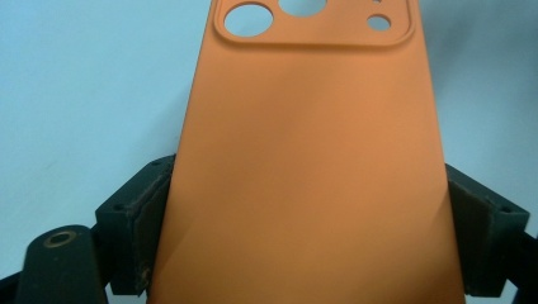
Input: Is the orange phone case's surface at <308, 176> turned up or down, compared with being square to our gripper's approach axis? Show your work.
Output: Normal (right, down, forward): (-0.03, -0.31, -0.95)
Fingers: (0.00, -0.30, 0.95)
Result: Up
